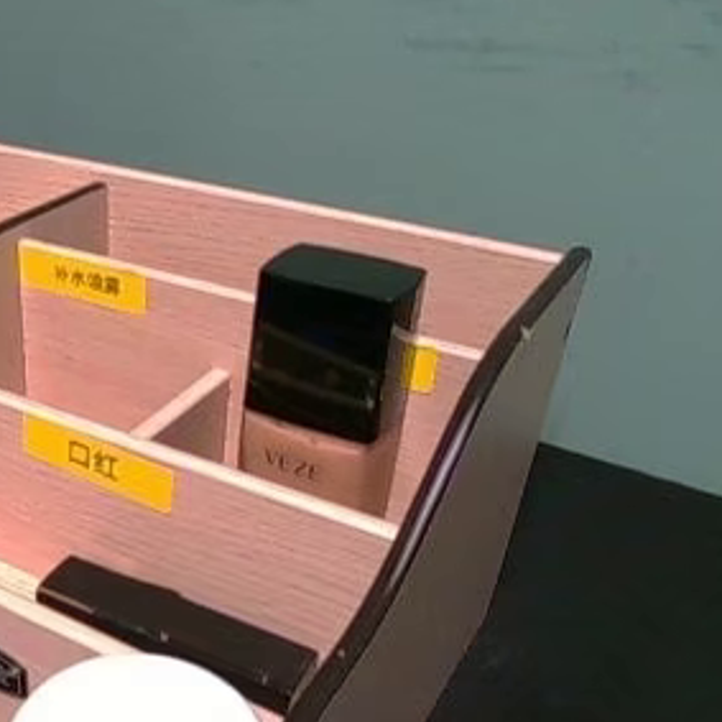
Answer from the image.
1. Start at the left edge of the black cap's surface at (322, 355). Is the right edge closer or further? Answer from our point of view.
closer
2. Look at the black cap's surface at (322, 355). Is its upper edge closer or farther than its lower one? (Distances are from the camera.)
closer
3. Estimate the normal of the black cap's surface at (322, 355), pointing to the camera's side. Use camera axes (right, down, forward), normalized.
[-0.32, 0.36, -0.87]
